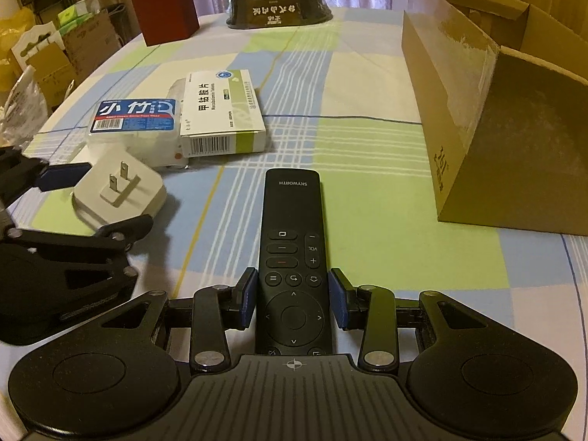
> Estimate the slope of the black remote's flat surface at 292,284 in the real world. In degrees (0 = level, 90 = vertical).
8°.
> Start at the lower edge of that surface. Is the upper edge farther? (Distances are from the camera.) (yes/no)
Yes.
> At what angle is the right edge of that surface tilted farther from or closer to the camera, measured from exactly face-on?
3° farther.
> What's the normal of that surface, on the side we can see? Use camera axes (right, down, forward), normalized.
(0.05, -0.61, -0.79)
